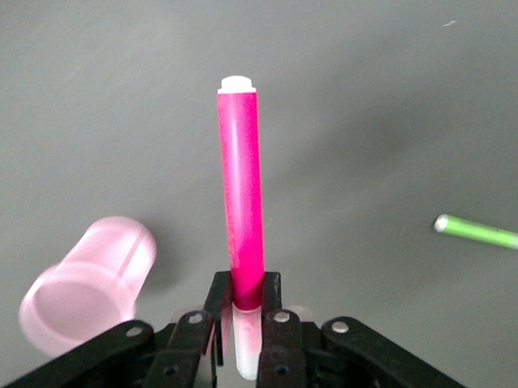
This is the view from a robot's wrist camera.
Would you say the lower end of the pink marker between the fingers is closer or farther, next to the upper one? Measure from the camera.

Farther.

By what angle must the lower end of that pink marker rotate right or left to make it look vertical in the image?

Turn it left by 3°.

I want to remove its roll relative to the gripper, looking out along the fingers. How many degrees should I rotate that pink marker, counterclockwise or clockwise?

0°.

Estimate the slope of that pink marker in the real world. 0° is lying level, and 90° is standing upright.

4°.

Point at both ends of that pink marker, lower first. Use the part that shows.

column 251, row 379 and column 237, row 75

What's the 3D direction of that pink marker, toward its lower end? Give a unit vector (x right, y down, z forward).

x=0.03, y=0.95, z=0.30

